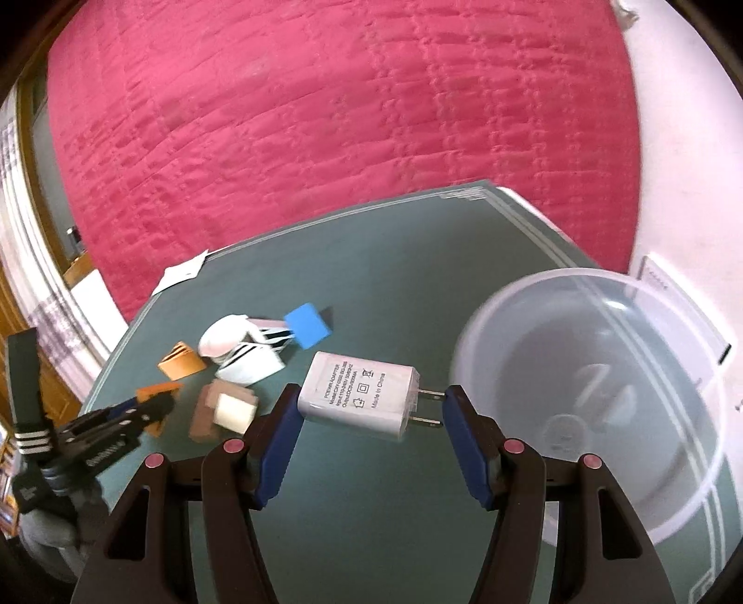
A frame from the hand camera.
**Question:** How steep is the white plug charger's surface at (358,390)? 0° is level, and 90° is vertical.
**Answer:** 15°

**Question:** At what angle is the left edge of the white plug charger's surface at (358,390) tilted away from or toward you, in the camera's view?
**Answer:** away from me by 6°

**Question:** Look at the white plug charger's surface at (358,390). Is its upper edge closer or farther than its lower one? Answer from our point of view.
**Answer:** farther

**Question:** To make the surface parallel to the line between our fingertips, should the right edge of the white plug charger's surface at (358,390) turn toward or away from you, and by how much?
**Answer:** turn it away from me by 4°

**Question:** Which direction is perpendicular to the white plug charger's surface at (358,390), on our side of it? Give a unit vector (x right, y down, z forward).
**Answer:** (-0.06, -0.65, -0.76)

